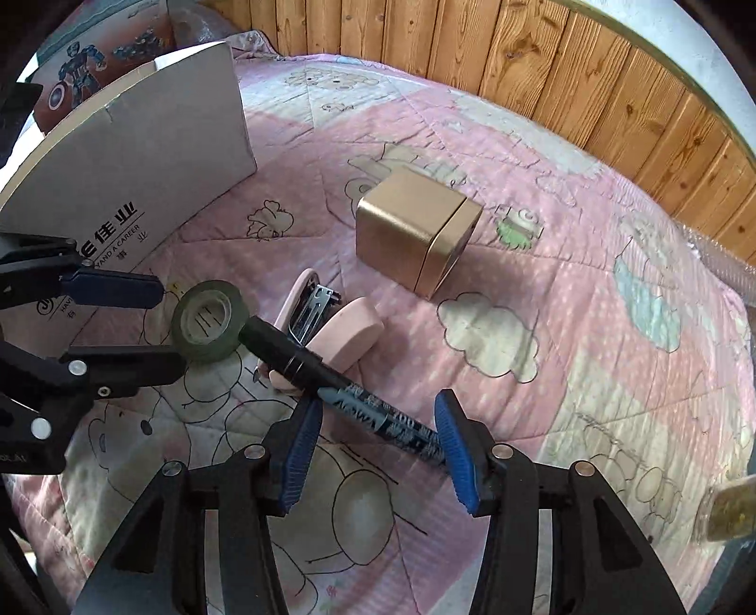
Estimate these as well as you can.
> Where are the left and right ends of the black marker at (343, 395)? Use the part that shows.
(243, 326) and (448, 454)
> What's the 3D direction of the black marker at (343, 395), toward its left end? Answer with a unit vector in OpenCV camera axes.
[-0.82, -0.57, -0.11]
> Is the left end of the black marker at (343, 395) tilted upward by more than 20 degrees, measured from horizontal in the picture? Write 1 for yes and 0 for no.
1
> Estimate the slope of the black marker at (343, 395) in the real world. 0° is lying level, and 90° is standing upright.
19 degrees.
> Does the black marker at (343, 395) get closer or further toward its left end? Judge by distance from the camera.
Closer.
